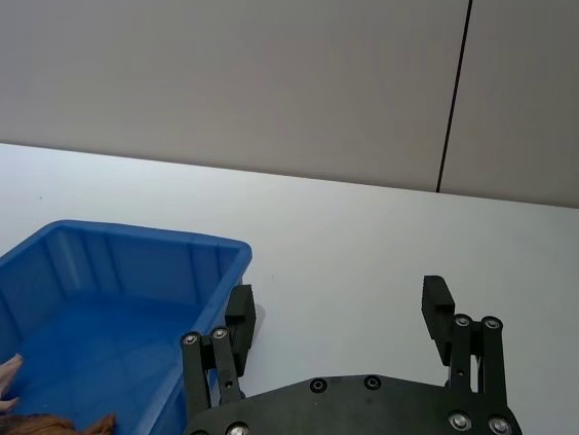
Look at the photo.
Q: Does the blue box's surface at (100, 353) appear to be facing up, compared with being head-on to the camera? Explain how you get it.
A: Normal (right, down, forward): (0.02, -0.84, -0.54)
Result: yes
